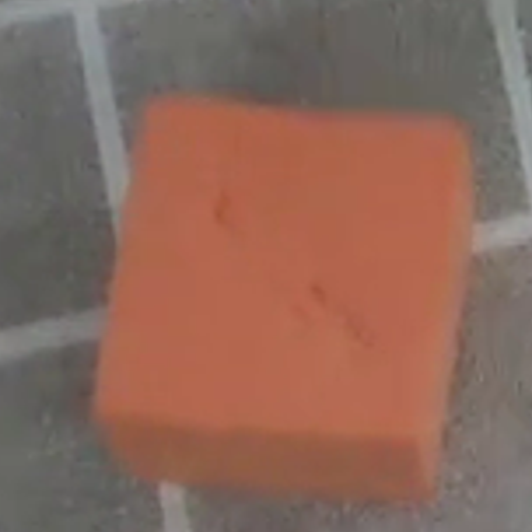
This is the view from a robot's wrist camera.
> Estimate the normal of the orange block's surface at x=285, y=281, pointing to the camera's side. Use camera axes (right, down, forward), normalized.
x=-0.01, y=-0.27, z=-0.96
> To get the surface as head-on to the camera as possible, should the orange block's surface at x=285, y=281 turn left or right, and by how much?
0°
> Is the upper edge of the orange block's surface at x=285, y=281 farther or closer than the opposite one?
Farther
